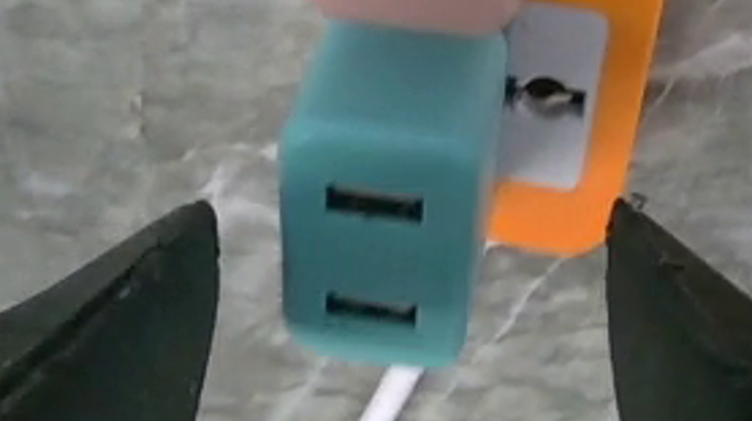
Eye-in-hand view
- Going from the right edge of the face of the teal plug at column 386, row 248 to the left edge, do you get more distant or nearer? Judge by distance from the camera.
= More distant
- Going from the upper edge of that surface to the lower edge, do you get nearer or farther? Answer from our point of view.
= Farther
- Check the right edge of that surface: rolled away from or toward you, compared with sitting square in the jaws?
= Toward me
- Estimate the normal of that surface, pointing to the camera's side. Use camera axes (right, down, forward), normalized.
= [-0.22, 0.57, -0.79]
